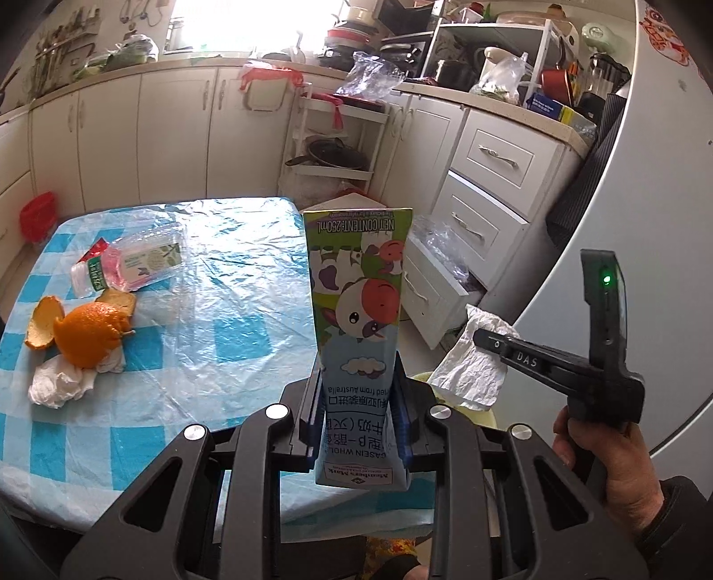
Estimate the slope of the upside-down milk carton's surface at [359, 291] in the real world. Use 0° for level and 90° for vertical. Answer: 67°
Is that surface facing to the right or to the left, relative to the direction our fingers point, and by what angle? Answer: 5° to the left
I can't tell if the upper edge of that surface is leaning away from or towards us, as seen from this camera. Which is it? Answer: towards us
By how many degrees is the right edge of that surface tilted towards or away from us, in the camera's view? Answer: 3° towards us
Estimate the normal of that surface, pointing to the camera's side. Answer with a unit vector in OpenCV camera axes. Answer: [-0.06, 0.23, -0.97]
